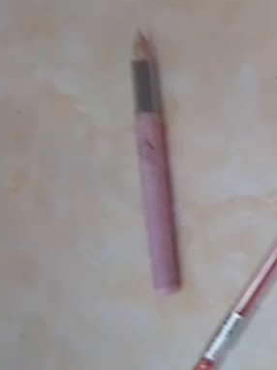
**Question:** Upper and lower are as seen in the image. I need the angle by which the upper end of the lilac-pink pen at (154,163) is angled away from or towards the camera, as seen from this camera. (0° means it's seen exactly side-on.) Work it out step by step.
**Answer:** Ends: upper (140,32); lower (167,293)
Axis, lower to upper (right, down, forward): (-0.10, -0.98, 0.18)
Result: 12° away from the camera

